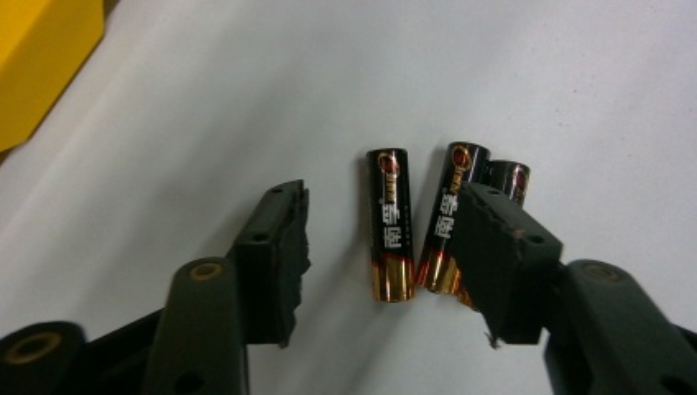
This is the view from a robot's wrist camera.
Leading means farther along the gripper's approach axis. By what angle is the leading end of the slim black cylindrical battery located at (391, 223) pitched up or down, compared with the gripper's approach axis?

Up by 73°

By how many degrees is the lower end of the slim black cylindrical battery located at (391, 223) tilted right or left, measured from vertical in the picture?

Right by 4°

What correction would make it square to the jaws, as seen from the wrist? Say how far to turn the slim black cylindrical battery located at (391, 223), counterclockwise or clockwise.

Turn it clockwise by 4°

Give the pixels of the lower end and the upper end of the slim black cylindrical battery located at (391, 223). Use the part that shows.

(396, 300) and (386, 148)

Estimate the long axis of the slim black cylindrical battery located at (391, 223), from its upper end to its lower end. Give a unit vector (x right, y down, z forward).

[0.07, 1.00, 0.00]

